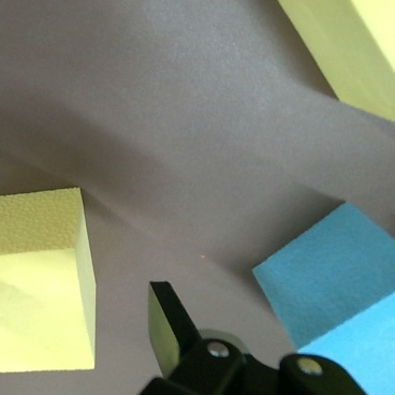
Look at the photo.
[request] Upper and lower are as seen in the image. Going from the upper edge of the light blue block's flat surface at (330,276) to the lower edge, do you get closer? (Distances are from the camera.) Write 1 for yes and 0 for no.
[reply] 1
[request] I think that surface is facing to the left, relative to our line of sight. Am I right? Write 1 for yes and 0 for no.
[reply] 1
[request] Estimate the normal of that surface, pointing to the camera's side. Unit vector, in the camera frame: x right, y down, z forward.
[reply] (-0.63, -0.65, -0.43)
